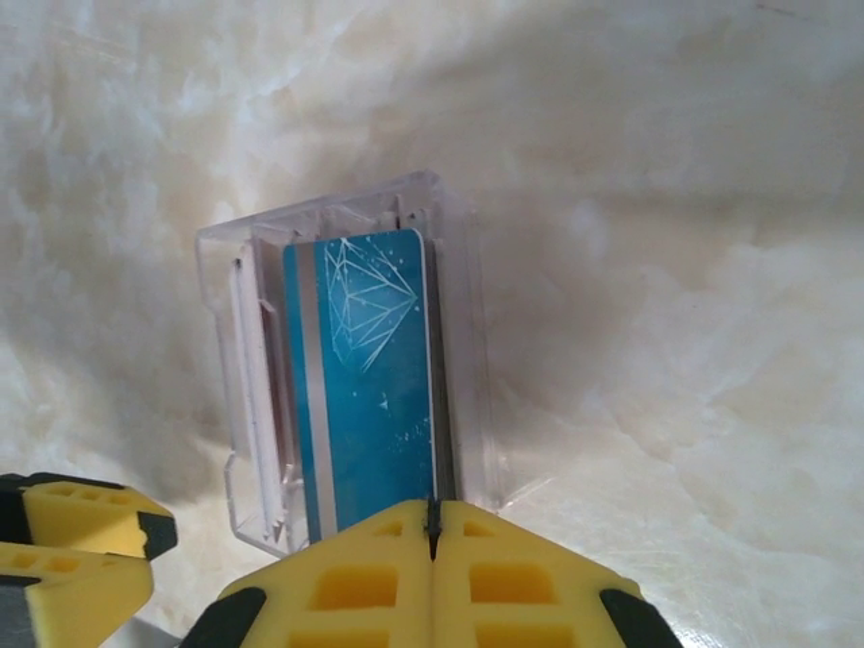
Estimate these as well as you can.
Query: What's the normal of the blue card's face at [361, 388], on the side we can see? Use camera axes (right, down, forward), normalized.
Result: [-0.49, 0.00, -0.87]
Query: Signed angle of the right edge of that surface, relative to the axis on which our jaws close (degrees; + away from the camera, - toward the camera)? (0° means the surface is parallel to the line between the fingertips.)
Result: -29
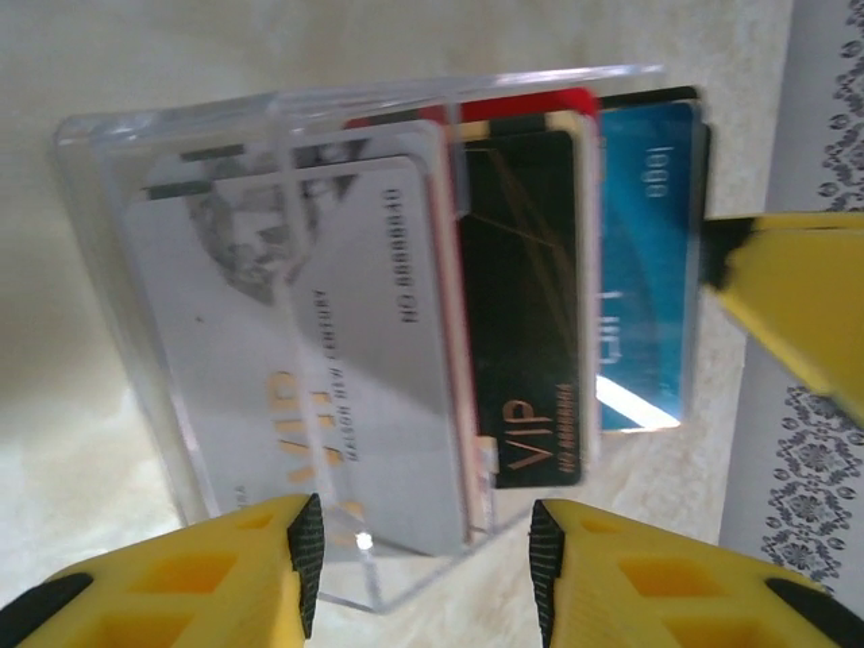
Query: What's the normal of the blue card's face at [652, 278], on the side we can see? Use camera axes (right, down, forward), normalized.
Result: [0.04, 0.34, -0.94]
